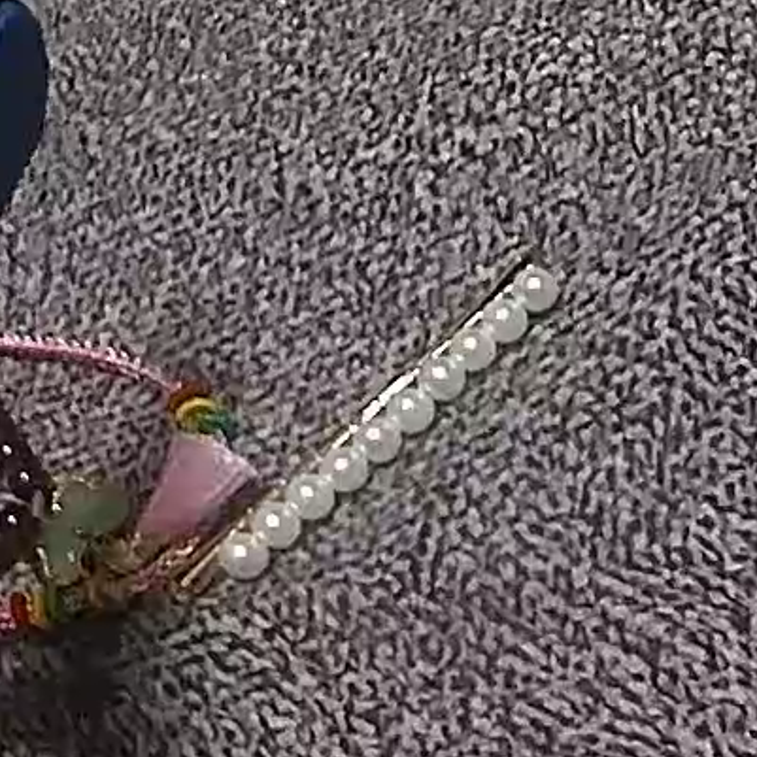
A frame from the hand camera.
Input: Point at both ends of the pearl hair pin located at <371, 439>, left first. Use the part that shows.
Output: <186, 595> and <548, 270>
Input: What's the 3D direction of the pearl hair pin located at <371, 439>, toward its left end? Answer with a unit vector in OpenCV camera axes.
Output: x=-0.71, y=0.70, z=-0.10
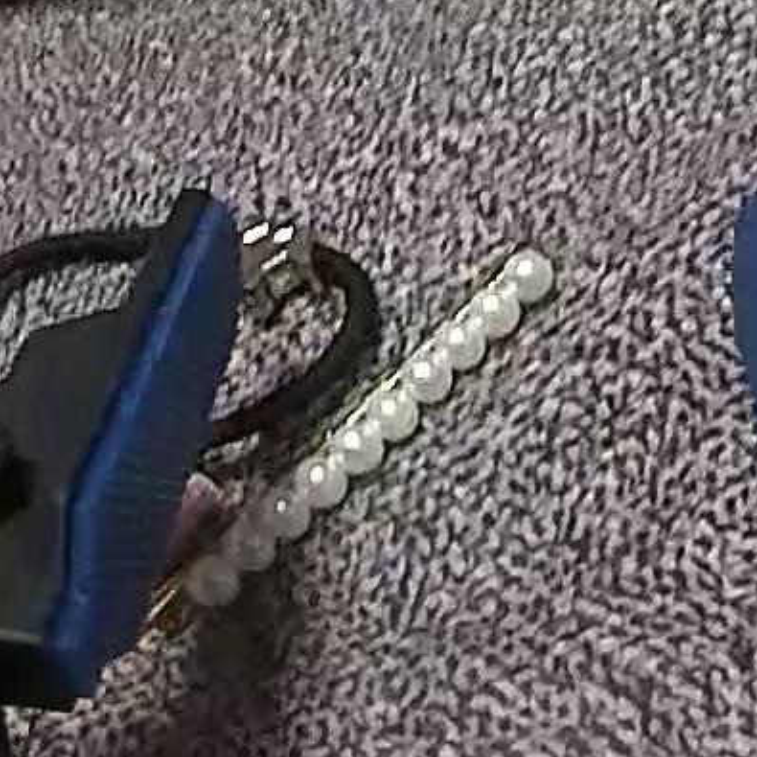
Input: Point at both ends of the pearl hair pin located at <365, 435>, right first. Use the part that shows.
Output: <547, 257> and <179, 604>
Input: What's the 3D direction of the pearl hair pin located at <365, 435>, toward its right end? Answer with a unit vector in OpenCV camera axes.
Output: x=0.71, y=-0.70, z=0.08
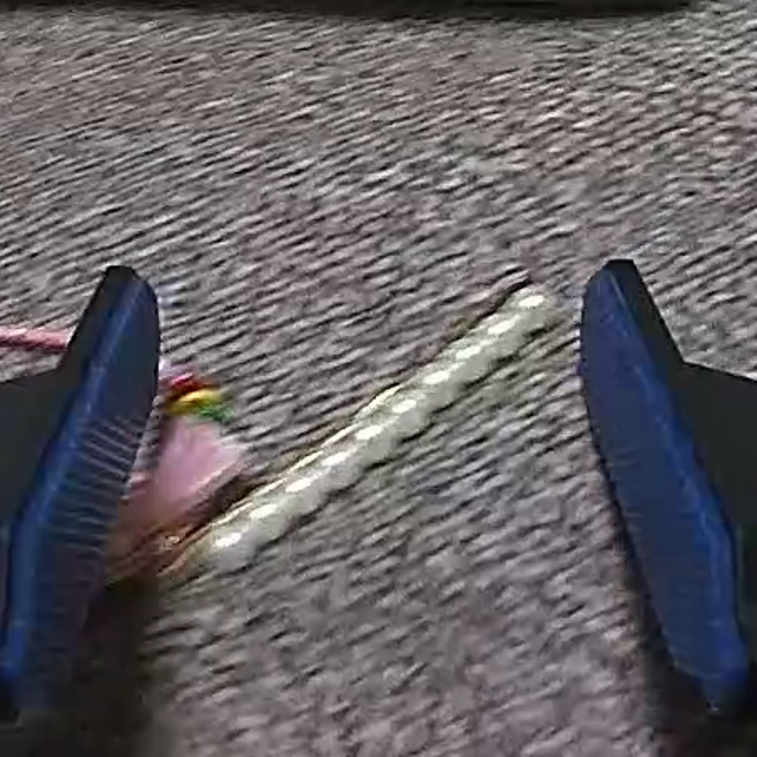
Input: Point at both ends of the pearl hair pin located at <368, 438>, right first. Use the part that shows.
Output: <548, 291> and <182, 576>
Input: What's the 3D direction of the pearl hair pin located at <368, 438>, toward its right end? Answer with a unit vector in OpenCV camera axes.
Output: x=0.76, y=-0.61, z=0.22
